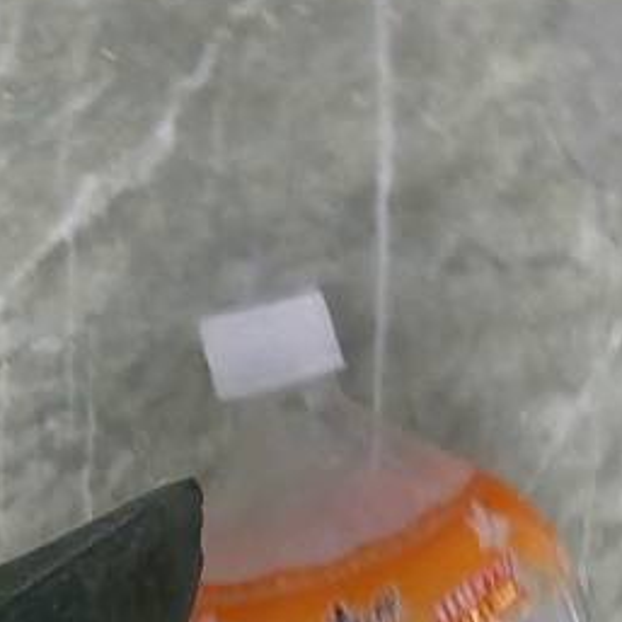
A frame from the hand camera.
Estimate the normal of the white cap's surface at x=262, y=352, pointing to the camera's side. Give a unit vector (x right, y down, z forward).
[0.37, 0.01, -0.93]
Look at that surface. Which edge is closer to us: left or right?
the left edge
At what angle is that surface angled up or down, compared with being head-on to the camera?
down by 3 deg
